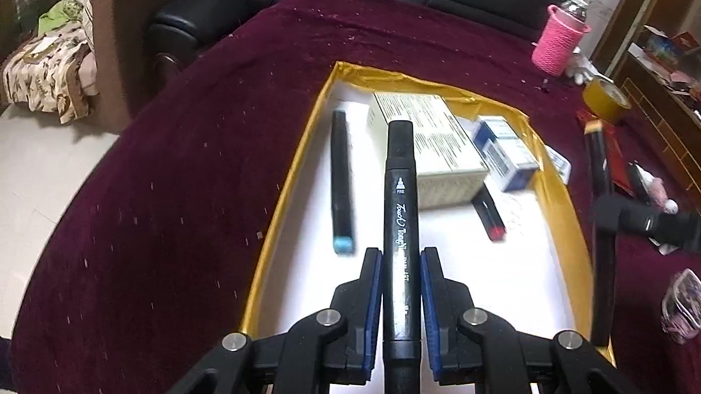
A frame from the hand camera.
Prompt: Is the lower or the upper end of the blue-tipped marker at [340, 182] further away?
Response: the upper end

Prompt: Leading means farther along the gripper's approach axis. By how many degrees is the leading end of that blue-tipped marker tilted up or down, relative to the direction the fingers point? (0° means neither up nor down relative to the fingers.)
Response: up by 33 degrees

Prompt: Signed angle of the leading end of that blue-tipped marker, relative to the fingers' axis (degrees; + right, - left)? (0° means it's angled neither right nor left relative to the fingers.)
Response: -11

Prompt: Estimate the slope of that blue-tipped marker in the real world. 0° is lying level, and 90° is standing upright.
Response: 1 degree

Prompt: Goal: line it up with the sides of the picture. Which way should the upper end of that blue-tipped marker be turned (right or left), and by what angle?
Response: turn it right by 2 degrees

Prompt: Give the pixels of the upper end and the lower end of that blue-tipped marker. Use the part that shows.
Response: [339, 108] and [345, 255]

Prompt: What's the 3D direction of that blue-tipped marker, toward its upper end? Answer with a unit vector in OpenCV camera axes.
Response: [-0.05, -0.78, 0.62]

